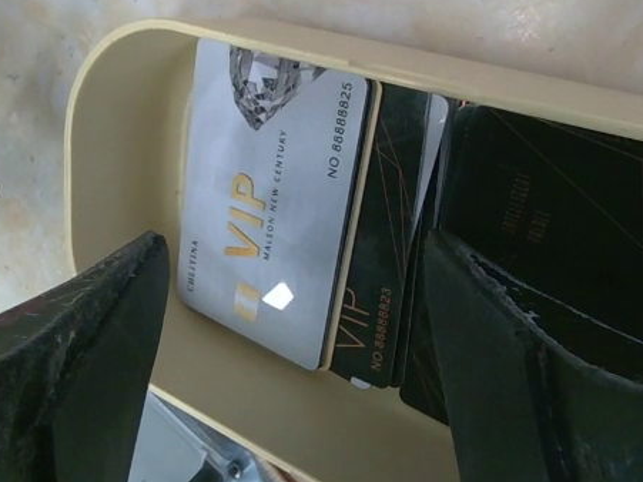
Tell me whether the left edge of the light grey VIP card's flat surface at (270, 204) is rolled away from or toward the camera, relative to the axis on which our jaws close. away
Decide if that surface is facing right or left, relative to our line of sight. left
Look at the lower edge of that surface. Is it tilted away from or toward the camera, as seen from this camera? away
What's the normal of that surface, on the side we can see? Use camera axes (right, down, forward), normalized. [-0.50, 0.32, -0.80]
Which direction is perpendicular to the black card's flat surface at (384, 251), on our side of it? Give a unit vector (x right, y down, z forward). [-0.39, 0.35, -0.85]
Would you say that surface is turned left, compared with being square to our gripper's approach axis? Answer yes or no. yes
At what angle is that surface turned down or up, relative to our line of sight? 23 degrees down
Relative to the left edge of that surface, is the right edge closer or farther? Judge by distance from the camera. closer
